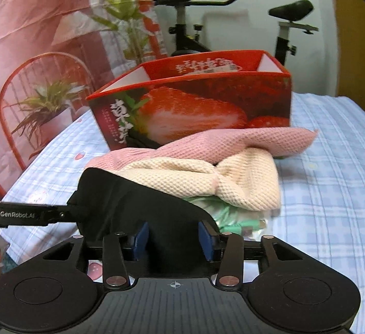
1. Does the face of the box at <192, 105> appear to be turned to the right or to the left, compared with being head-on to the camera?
left
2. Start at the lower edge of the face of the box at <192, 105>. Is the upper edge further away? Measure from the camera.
no
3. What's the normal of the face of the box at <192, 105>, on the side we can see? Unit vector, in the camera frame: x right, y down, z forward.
[-0.26, 0.65, -0.72]
